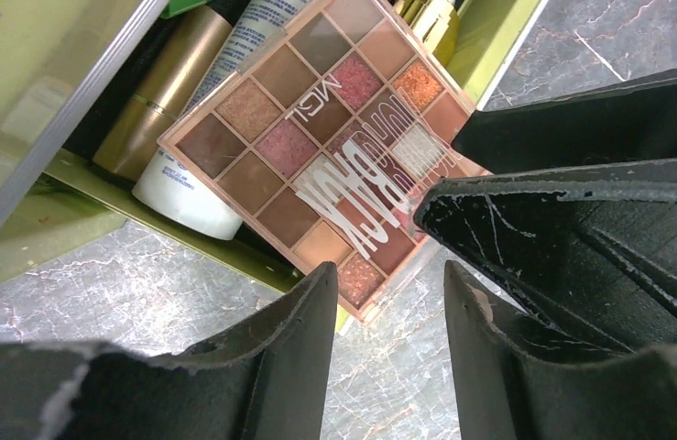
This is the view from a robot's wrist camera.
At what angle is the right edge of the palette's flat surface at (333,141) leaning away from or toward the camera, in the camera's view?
away by 9 deg

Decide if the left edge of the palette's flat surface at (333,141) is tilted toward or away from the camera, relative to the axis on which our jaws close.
toward

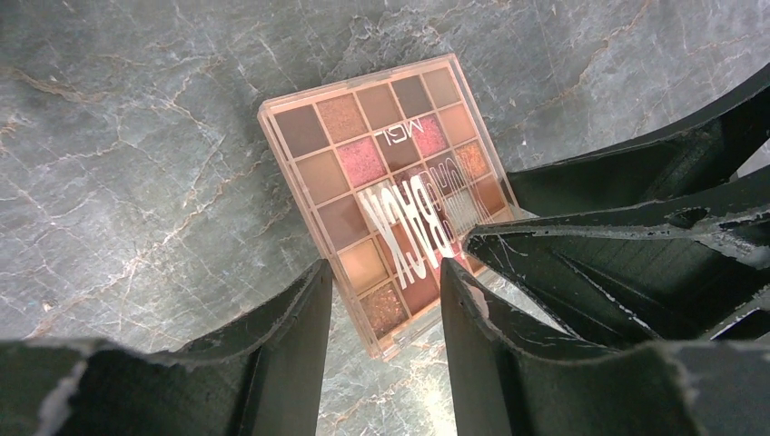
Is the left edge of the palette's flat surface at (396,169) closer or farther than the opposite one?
closer

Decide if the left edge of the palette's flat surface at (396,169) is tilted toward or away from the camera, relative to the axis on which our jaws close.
toward

